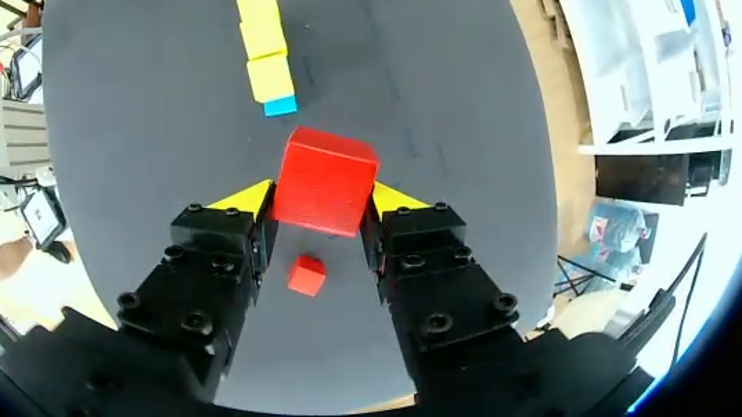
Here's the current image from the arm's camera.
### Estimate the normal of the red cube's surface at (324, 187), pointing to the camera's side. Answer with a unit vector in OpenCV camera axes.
x=0.14, y=0.34, z=-0.93

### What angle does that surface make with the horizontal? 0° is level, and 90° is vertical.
6 degrees

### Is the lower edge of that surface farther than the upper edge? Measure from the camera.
yes

